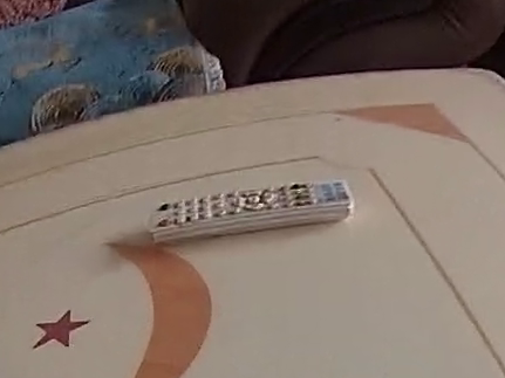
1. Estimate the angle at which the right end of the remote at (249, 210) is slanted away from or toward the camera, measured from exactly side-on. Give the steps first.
Ends: right (352, 198); left (148, 227)
Axis, left to right (right, down, forward): (0.99, -0.12, 0.04)
Result: 2 degrees away from the camera
